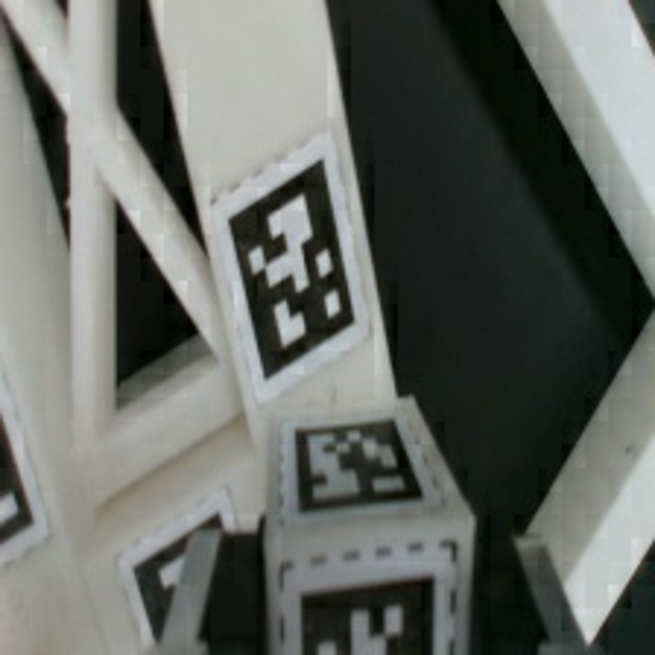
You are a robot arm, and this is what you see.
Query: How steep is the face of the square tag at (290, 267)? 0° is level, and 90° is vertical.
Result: 3 degrees
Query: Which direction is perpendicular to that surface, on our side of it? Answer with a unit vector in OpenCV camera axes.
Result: [0.06, 0.18, -0.98]
